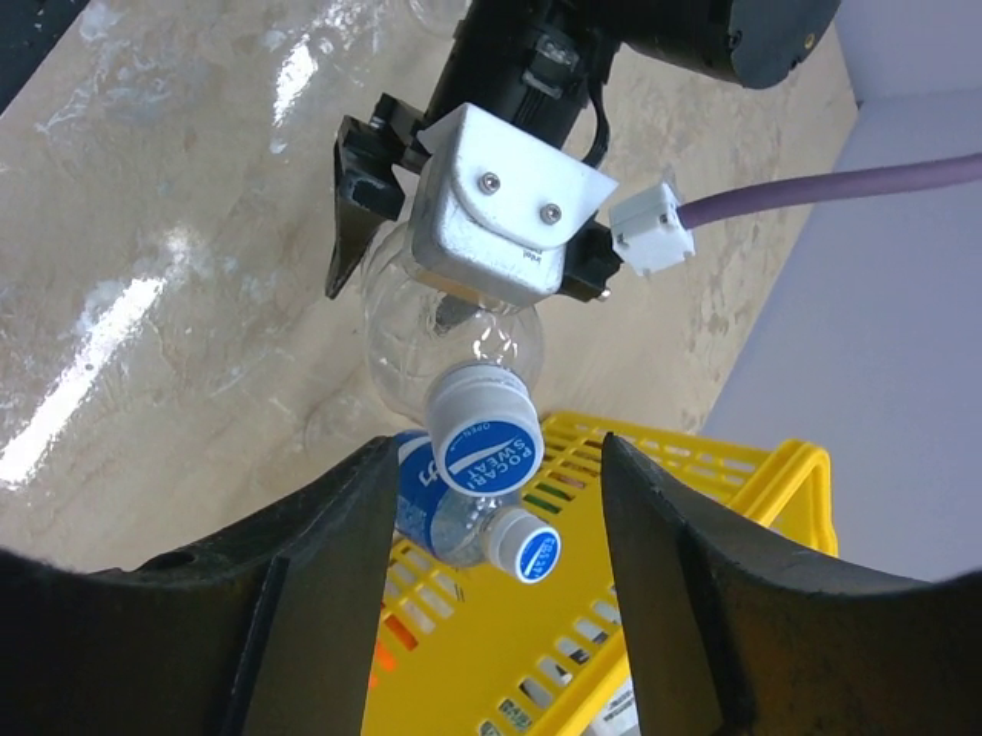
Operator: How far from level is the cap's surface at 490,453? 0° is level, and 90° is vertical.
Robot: 27 deg
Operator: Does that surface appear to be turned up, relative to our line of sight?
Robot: No
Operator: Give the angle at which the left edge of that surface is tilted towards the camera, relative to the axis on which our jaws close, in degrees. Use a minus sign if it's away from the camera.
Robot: 13
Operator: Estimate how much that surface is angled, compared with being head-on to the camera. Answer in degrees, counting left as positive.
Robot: -14
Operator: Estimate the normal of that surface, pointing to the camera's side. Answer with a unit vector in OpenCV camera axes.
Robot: x=0.20, y=0.40, z=-0.89
